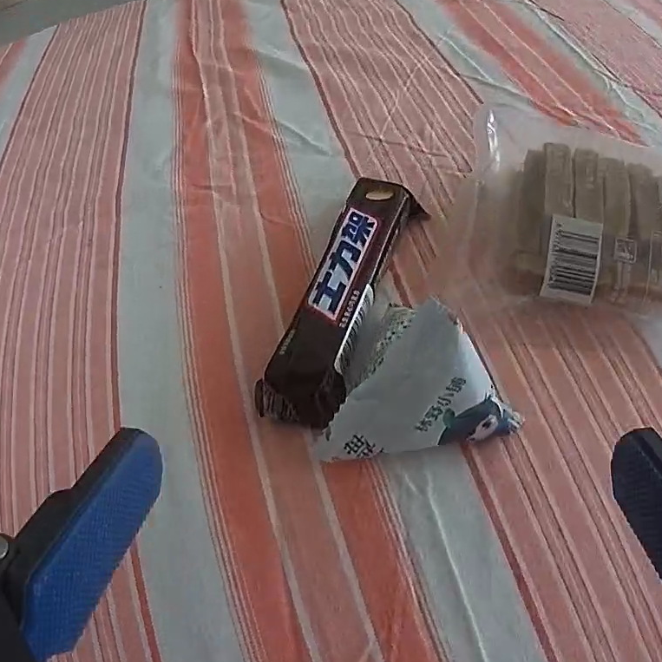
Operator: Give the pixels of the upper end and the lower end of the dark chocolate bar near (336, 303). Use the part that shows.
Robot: (387, 179) and (287, 426)
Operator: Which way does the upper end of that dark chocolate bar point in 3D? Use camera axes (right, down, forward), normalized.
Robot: x=0.34, y=-0.85, z=0.40
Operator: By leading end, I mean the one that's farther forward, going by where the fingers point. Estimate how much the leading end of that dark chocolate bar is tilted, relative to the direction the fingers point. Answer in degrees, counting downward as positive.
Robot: -42
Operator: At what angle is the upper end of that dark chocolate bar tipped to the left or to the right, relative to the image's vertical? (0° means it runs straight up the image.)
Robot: 22 deg to the right
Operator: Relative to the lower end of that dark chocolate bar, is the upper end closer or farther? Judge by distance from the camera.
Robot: farther
